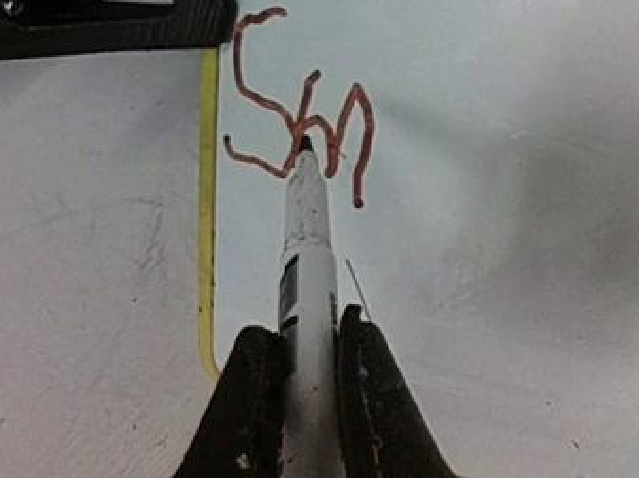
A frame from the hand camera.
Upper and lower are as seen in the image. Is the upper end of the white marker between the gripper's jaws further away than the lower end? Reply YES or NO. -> YES
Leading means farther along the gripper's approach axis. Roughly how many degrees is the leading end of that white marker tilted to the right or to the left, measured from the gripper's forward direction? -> Left by 1 degree.
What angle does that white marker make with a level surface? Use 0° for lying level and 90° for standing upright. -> 30 degrees.
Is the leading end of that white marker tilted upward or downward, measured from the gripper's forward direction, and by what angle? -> Down by 9 degrees.
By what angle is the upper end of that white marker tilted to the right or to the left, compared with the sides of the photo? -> Left by 1 degree.
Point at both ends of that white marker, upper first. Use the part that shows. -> (x=305, y=138) and (x=313, y=477)
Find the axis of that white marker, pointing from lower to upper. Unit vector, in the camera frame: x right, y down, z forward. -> [-0.03, -0.58, 0.81]
